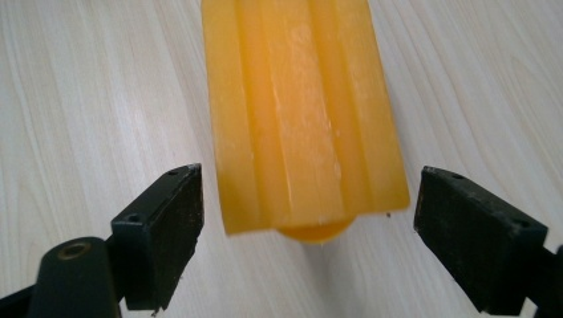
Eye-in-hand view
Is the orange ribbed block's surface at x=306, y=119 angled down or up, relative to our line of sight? up
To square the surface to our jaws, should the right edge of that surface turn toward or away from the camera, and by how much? turn it 2 degrees away from the camera
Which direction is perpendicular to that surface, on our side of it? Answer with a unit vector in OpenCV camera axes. [-0.02, -0.18, -0.98]
